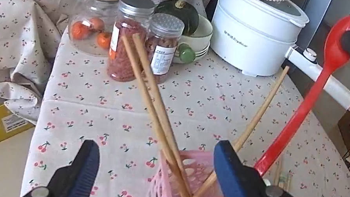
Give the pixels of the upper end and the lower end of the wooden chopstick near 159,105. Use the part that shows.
135,33 and 184,176
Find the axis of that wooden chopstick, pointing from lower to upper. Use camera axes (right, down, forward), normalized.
[-0.27, -0.87, -0.41]
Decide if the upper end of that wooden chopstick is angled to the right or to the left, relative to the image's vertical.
Left
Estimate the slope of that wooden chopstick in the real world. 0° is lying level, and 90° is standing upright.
54°
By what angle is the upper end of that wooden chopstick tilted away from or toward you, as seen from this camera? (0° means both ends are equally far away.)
Toward by 28°
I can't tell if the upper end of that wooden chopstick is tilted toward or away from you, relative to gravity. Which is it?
Away
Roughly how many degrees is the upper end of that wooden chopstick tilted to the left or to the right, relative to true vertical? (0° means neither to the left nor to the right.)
Left by 35°
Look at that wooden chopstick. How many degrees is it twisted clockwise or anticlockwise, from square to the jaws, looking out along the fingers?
Anticlockwise by 18°
